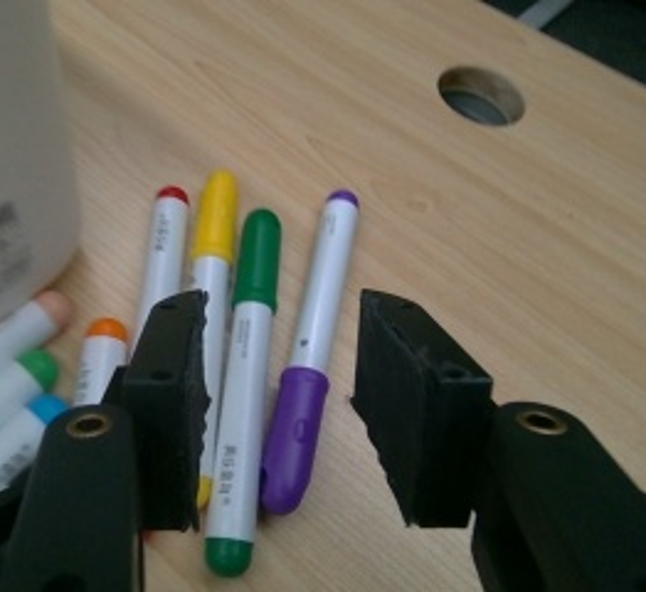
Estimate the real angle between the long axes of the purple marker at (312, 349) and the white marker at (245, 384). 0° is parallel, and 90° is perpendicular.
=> 9°
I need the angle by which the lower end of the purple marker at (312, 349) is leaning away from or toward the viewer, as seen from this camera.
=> 32° toward the viewer
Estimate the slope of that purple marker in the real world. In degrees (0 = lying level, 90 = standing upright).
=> 2°
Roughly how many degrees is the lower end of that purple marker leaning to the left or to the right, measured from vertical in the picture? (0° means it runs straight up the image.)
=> 12° to the left
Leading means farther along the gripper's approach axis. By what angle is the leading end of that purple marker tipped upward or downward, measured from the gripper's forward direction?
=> 39° upward
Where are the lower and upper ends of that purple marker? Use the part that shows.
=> (276, 513) and (346, 190)
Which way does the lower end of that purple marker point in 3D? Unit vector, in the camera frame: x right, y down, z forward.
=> (-0.17, 0.80, -0.57)
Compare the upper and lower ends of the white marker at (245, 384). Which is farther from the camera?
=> the upper end
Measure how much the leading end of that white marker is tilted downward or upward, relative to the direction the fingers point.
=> 42° upward
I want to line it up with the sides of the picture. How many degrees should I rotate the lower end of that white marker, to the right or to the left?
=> turn it 7° to the right
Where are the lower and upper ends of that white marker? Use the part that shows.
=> (222, 575) and (266, 210)
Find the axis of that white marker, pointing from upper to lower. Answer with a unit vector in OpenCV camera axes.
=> (-0.04, 0.85, -0.52)
